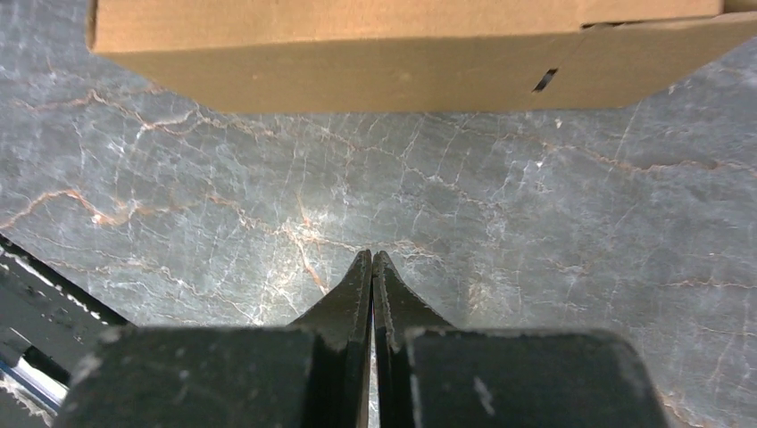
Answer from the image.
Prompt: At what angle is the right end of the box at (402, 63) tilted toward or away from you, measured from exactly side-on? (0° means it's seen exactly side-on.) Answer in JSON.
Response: {"direction": "toward", "degrees": 3}

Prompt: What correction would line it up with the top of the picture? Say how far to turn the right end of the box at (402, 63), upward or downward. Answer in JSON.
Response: {"turn": "up", "degrees": 1}

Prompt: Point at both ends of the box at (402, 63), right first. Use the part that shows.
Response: (744, 67) and (92, 61)

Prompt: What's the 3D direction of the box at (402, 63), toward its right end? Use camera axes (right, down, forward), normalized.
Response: x=1.00, y=0.04, z=-0.08

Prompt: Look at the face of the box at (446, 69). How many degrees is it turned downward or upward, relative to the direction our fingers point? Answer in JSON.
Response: {"direction": "down", "degrees": 39}

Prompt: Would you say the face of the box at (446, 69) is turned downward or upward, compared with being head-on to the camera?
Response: down

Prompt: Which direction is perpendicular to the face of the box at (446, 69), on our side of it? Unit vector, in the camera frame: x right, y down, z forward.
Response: x=-0.02, y=1.00, z=0.00

